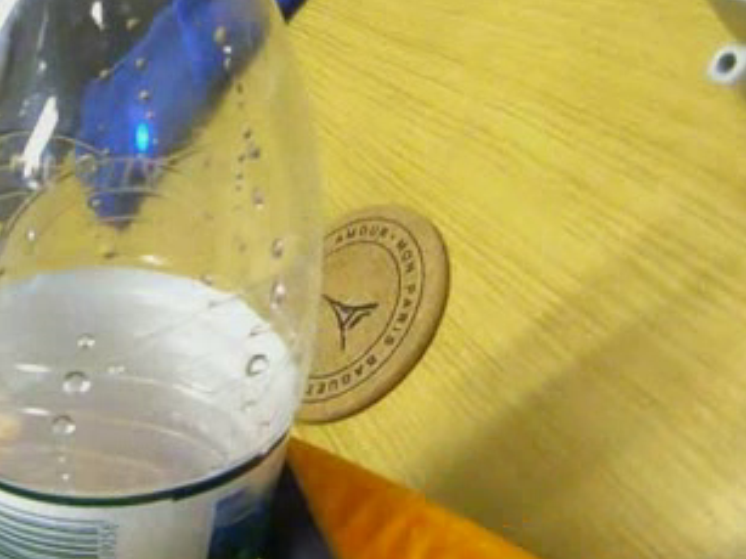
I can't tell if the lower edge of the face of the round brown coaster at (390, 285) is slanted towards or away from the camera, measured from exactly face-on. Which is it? towards
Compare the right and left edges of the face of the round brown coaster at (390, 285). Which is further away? left
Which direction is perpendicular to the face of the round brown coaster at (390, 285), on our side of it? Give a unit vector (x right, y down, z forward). x=-0.62, y=-0.42, z=-0.66
